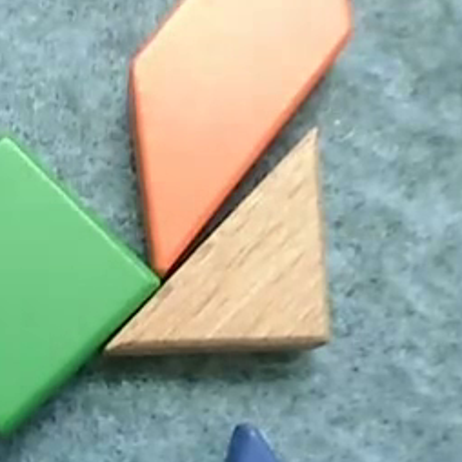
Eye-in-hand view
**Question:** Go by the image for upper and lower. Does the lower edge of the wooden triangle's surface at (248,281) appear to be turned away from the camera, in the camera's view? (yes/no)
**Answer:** No.

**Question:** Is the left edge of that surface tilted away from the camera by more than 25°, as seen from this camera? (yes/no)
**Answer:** No.

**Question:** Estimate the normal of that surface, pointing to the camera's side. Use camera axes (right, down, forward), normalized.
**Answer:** x=0.21, y=-0.31, z=-0.93

